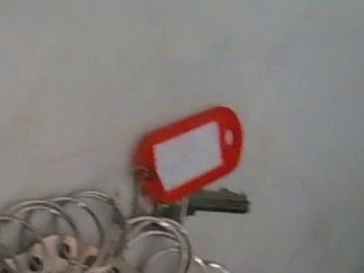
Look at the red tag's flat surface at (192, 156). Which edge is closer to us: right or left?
left
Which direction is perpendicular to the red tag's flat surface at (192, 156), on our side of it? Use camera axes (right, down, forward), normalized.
x=0.72, y=-0.01, z=-0.69
